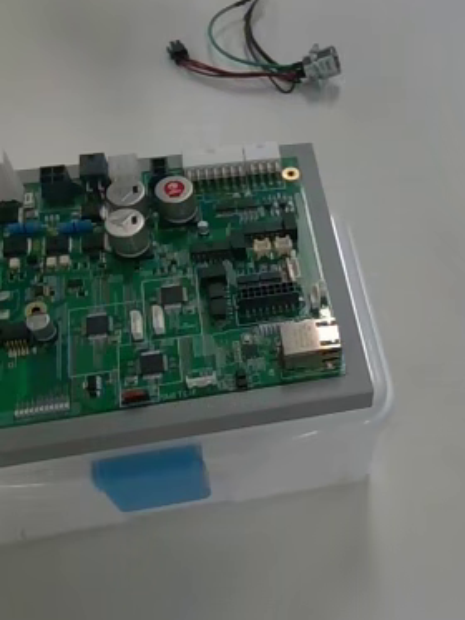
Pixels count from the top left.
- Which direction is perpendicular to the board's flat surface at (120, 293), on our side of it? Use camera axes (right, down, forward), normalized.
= [-0.12, -0.59, -0.80]
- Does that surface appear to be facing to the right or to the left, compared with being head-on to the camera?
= to the left
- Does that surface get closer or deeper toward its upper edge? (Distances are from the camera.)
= deeper
